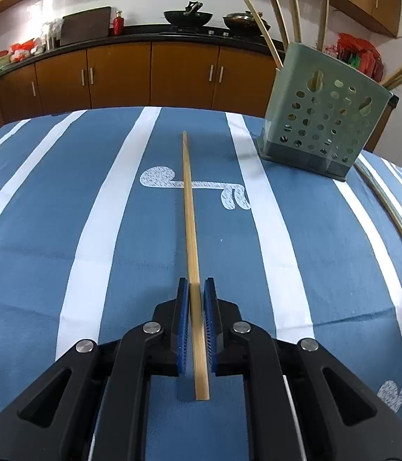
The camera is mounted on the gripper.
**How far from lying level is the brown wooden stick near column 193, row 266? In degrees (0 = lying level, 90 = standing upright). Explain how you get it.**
Ends: upper column 184, row 131; lower column 203, row 400
Axis, lower to upper (right, down, forward): x=-0.08, y=-0.76, z=0.65
Up: x=0.12, y=-0.63, z=-0.77
Result: 2°

